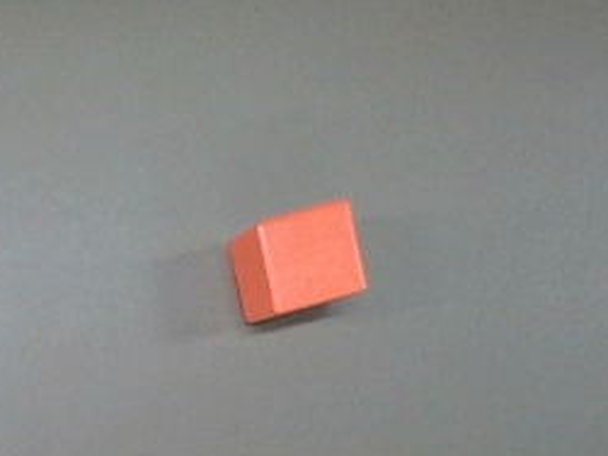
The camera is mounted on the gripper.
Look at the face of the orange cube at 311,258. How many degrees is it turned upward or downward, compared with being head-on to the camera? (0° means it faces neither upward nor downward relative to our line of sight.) 7° up.
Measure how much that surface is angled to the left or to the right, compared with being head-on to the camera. 18° right.
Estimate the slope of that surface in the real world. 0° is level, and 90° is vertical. 5°.
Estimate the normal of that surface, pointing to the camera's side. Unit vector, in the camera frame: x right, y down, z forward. (0.29, -0.15, -0.95)
